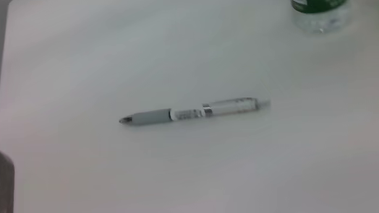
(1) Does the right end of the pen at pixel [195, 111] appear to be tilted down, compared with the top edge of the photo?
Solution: No.
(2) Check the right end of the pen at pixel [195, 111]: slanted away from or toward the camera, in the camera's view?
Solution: Toward the camera.
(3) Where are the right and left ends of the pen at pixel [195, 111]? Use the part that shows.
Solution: [269, 101] and [119, 122]
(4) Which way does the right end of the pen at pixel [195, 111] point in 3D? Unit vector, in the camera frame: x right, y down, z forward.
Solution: (0.94, -0.13, -0.30)
